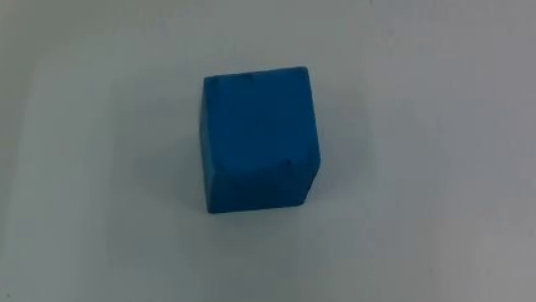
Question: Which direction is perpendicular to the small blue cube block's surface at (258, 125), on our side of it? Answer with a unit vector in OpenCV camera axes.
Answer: [0.08, -0.47, -0.88]

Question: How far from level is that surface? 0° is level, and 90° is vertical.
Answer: 1°

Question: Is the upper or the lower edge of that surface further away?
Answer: upper

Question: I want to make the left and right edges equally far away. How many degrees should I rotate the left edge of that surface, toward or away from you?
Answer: turn it 5° away from me

